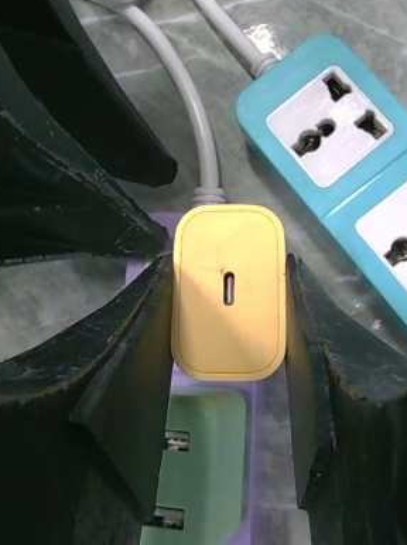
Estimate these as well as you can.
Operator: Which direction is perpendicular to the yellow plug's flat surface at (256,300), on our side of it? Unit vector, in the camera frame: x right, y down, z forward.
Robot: x=-0.12, y=-0.18, z=-0.98
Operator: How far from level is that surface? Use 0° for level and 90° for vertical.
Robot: 9 degrees
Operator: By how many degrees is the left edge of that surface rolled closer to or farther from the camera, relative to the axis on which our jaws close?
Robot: 2 degrees farther
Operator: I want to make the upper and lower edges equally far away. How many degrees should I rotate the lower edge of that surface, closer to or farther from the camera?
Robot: Turn it 8 degrees farther from the camera
